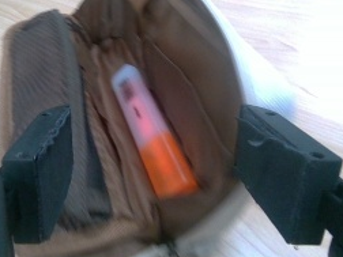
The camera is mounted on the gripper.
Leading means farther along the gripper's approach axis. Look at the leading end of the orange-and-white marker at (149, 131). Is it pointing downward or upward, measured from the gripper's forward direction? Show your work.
Ends: upper (120, 67); lower (180, 197)
Axis, lower to upper (right, down, forward): (-0.38, -0.73, 0.57)
Fingers: (-0.14, -0.37, 0.92)
Result: up
